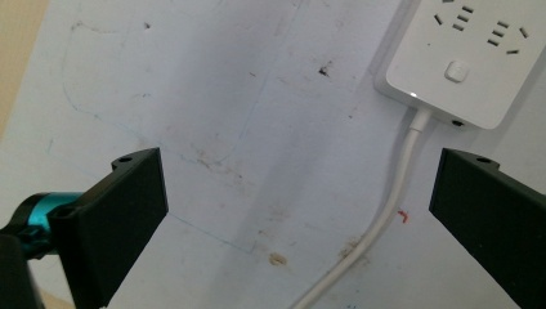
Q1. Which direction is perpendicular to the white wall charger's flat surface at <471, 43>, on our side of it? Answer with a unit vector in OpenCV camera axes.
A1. [-0.09, 0.08, -0.99]

